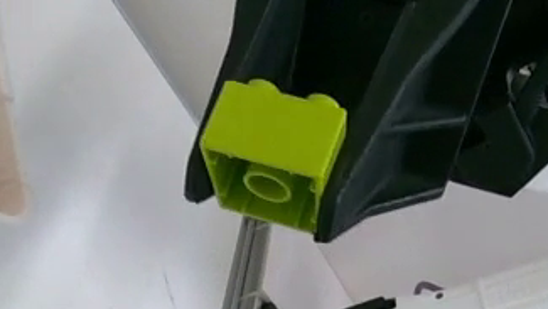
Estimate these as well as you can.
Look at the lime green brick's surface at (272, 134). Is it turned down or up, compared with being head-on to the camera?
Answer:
Up
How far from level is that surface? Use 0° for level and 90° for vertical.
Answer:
63°
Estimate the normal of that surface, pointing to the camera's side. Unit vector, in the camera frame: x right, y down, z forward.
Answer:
[-0.04, -0.50, -0.86]
